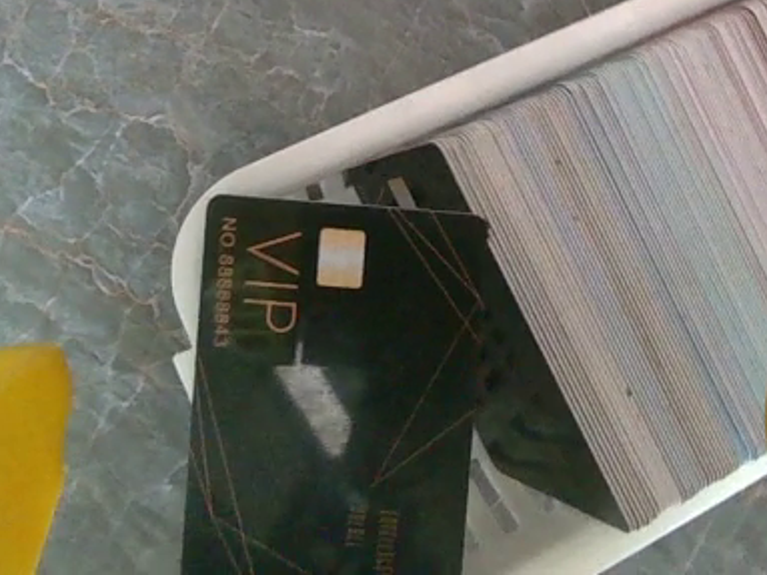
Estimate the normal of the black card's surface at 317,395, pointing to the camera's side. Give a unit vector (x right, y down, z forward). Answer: x=-0.04, y=0.25, z=-0.97
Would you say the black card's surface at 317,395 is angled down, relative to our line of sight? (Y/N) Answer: Y
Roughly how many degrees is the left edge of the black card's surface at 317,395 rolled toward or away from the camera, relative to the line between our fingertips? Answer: 1 degree toward
